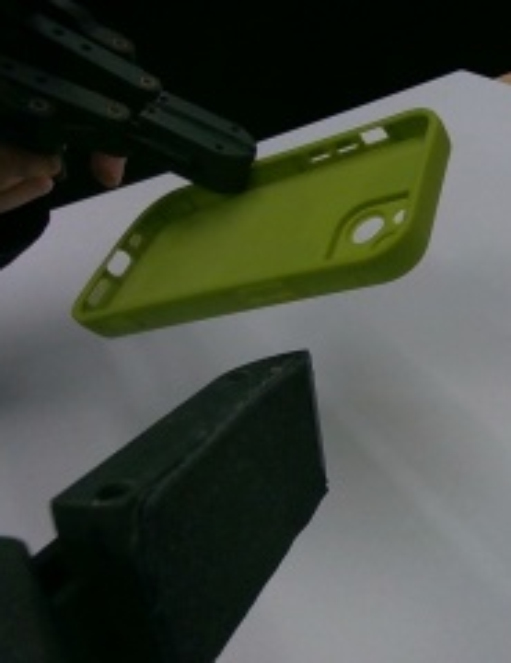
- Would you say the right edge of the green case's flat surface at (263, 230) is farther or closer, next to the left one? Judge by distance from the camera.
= closer
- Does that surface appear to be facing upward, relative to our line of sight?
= yes
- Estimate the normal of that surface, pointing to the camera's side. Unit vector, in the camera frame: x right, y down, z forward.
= [-0.64, -0.59, -0.49]
